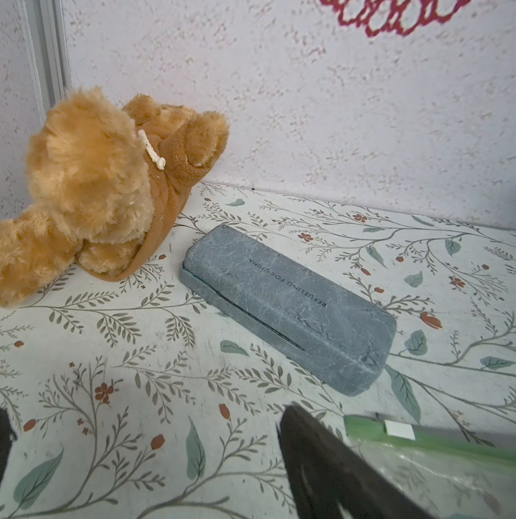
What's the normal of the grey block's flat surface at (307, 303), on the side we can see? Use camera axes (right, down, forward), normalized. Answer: [0.25, -0.72, -0.65]
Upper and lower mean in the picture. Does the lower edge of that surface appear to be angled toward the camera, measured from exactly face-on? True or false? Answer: true
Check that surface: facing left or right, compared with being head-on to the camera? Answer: right
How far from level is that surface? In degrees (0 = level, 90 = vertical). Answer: 1 degree
